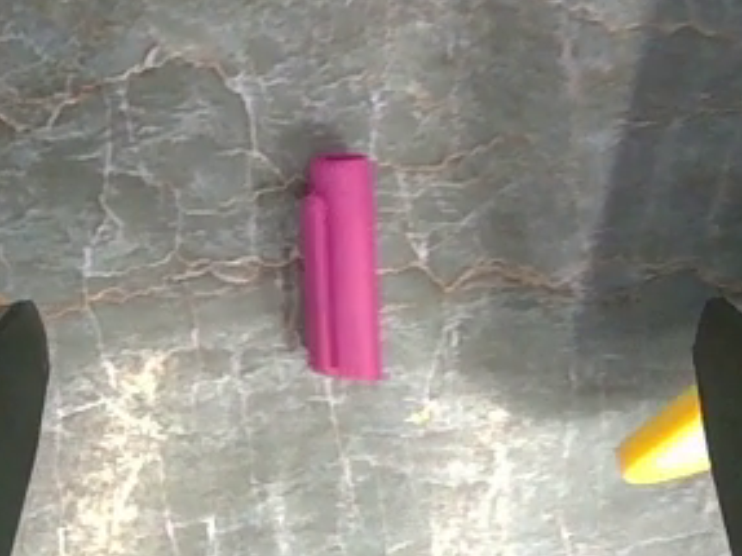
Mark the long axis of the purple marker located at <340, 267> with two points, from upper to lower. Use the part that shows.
<337, 155> and <343, 380>
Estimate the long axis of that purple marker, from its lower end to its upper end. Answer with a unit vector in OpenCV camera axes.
(-0.02, -0.97, -0.24)
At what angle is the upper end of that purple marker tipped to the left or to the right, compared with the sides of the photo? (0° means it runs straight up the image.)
left by 2°
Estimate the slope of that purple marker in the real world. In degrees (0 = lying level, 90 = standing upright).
0°
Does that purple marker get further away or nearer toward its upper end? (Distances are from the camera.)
nearer
